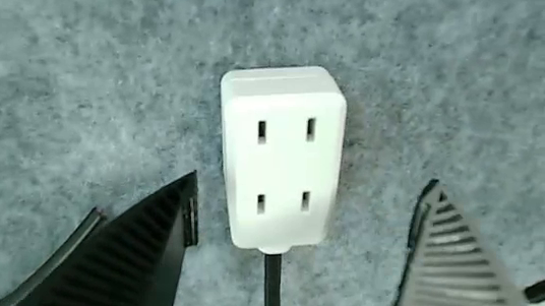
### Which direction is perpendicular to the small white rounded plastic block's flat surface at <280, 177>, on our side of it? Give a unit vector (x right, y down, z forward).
(0.15, 0.55, -0.82)

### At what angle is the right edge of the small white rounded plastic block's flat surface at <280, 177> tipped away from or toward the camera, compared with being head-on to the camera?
away by 12°

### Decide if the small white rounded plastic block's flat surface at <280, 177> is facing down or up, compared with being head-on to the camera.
down

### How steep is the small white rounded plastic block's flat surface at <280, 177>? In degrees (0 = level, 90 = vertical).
2°

